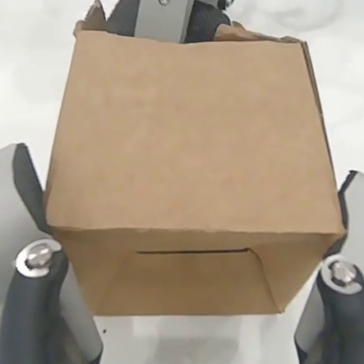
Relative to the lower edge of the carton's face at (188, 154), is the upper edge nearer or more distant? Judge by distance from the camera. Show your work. Normal (right, down, forward): (0.02, -0.59, -0.81)
Result: more distant
